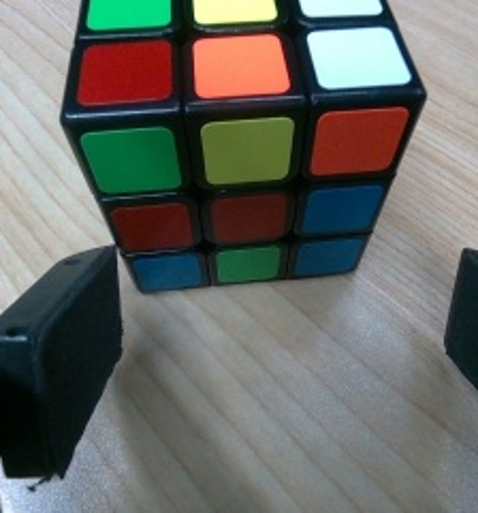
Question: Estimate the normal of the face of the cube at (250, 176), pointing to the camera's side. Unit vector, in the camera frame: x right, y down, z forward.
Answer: x=0.09, y=0.83, z=-0.54

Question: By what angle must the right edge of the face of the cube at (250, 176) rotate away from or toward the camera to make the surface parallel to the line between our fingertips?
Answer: turn it toward the camera by 5°

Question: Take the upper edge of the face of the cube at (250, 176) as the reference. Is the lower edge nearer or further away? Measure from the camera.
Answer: further away

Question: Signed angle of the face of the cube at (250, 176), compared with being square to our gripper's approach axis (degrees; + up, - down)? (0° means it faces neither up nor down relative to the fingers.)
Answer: -39

